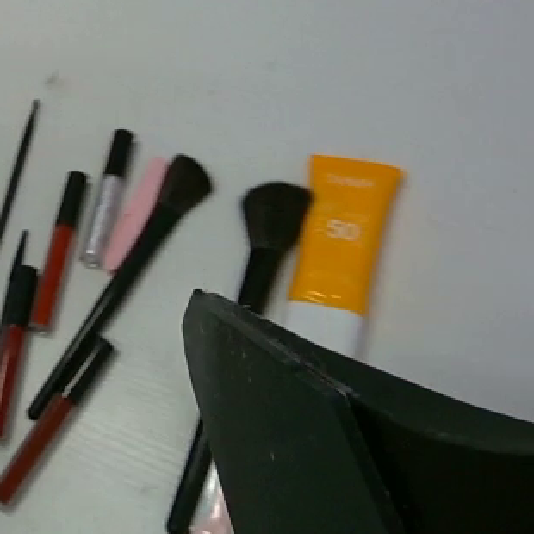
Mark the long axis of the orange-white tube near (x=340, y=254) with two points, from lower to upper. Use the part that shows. (x=320, y=347) and (x=360, y=161)
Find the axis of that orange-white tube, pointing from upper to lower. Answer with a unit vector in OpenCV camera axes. x=-0.22, y=0.88, z=-0.41
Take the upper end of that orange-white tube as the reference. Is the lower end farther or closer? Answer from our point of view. Closer
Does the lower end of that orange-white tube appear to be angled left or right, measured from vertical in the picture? Left
